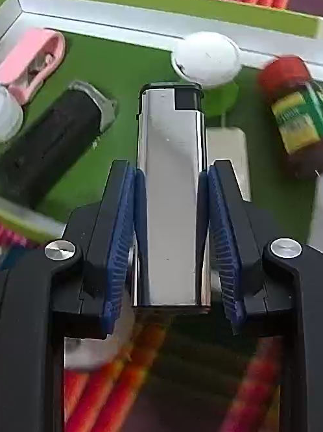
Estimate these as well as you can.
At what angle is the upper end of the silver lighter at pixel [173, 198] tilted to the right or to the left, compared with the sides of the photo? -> Left by 1 deg.
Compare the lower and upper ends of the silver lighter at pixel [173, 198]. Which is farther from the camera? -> Upper.
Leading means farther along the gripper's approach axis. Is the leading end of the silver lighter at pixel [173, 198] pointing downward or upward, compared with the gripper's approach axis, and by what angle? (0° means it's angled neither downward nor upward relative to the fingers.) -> Up by 41 deg.
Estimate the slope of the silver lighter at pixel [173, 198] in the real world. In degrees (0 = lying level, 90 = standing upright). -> 8 deg.
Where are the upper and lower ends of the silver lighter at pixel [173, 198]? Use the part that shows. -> [171, 82] and [174, 312]
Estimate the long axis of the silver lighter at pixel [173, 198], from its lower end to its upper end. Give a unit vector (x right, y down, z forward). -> [0.00, -0.97, 0.24]
